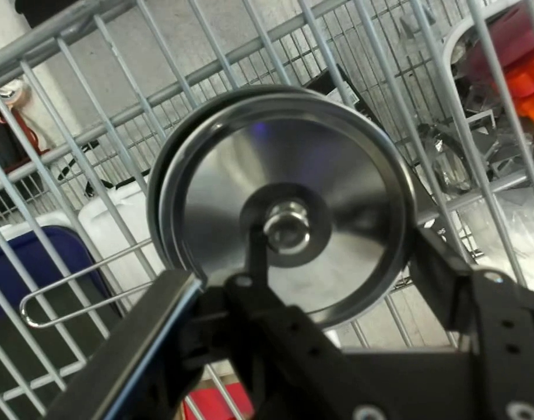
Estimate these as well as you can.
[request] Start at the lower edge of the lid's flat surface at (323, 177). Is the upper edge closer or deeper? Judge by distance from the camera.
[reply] closer
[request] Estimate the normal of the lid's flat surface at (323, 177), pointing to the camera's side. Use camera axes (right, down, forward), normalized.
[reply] x=-0.08, y=0.31, z=-0.95
